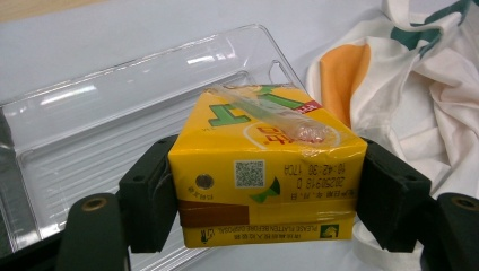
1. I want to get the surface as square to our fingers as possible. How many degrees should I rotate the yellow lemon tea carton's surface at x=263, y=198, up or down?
Turn it 3 degrees up
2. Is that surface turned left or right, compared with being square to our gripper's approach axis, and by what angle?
1 degree left
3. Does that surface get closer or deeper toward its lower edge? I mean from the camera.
Deeper
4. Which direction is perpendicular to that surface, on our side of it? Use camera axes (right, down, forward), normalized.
[-0.01, 0.34, -0.94]
